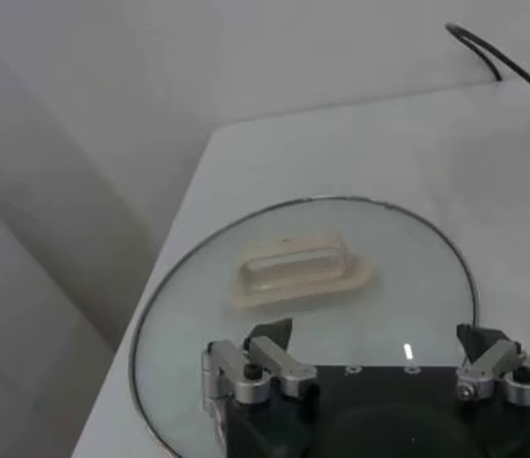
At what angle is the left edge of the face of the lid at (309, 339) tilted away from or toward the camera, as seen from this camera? Away from the camera by 15°
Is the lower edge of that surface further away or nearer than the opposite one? Nearer
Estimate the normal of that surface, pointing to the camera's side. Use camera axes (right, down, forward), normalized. (-0.27, -0.75, -0.61)
